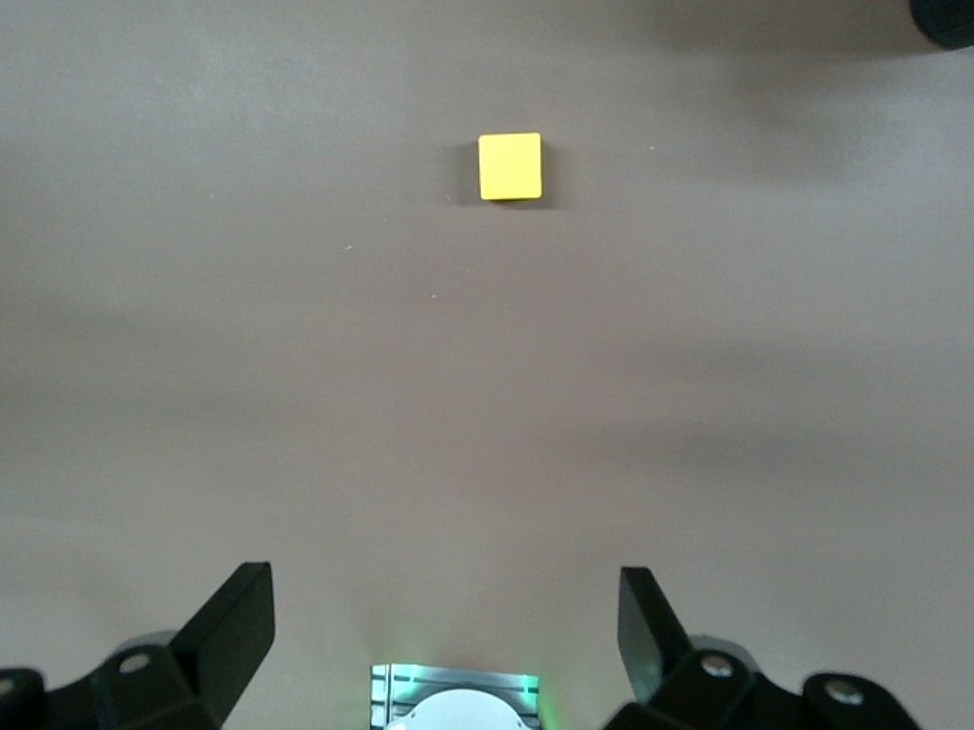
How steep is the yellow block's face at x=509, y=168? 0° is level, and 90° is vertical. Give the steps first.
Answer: Normal (right, down, forward): [-0.02, 0.35, -0.94]
Up: [-0.04, 0.28, -0.96]
Result: 4 degrees.
